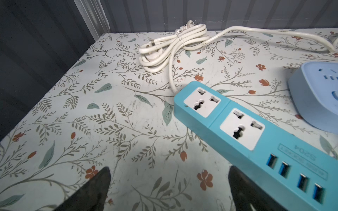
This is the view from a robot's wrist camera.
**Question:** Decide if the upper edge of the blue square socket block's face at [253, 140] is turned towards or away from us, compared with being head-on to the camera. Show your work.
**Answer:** Normal (right, down, forward): x=-0.09, y=-0.60, z=-0.79
Result: away

